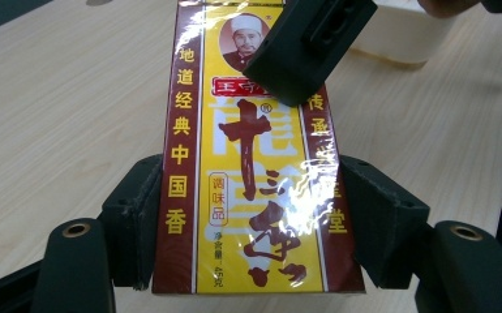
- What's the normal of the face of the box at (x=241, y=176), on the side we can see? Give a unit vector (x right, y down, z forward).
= x=0.11, y=-0.41, z=-0.90
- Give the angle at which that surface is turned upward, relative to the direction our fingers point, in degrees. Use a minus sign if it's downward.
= 42
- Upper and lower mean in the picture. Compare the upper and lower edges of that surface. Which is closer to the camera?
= The lower edge
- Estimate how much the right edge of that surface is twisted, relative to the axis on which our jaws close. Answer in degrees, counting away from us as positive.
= 2
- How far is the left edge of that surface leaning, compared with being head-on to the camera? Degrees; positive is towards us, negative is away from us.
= 5
